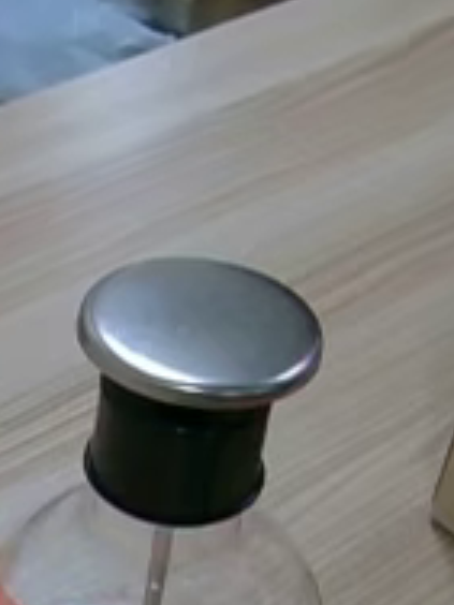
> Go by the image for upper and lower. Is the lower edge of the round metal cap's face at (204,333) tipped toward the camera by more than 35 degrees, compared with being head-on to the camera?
yes
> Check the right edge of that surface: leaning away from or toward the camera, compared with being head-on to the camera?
away
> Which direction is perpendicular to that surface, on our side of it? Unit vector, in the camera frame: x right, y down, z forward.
(0.15, -0.82, -0.55)
